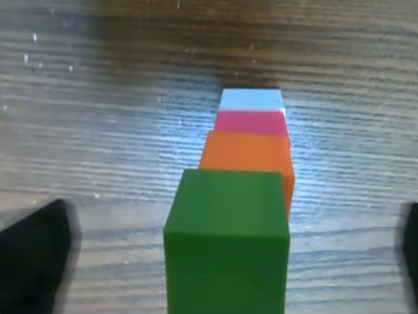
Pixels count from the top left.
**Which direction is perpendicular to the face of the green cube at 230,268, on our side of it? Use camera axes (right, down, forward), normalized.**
[-0.12, 0.41, -0.90]

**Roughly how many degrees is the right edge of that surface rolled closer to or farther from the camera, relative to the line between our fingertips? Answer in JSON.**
{"direction": "closer", "degrees": 3}

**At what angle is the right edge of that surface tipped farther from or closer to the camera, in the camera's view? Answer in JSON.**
{"direction": "closer", "degrees": 5}

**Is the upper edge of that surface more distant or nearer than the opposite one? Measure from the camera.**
nearer

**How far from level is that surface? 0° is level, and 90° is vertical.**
2°

